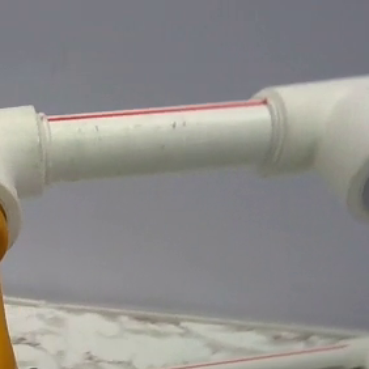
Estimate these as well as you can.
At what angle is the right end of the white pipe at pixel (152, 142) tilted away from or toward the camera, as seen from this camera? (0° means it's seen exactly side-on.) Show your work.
Ends: right (271, 131); left (45, 152)
Axis, left to right (right, down, forward): (0.92, -0.05, 0.38)
Result: 20 deg away

